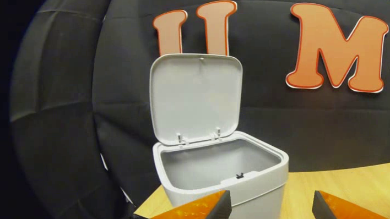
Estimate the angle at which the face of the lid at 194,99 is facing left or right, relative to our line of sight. right by 19°
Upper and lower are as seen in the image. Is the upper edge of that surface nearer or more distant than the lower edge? nearer
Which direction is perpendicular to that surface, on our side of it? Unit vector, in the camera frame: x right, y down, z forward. (0.33, 0.28, -0.90)
